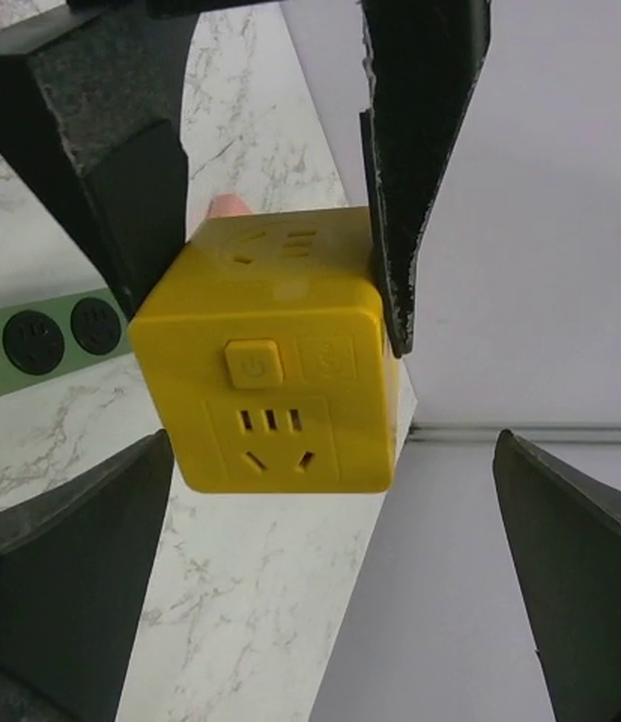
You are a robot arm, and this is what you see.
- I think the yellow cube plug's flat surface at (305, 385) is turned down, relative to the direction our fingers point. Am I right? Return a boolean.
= false
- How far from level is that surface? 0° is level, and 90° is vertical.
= 75 degrees
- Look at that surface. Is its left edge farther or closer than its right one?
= farther
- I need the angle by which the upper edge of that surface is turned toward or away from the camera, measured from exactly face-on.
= toward by 37 degrees
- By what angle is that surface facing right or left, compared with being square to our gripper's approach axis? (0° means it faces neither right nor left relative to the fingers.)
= left by 7 degrees
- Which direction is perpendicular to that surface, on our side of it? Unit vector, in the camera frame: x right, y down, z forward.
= [-0.14, 0.56, -0.82]
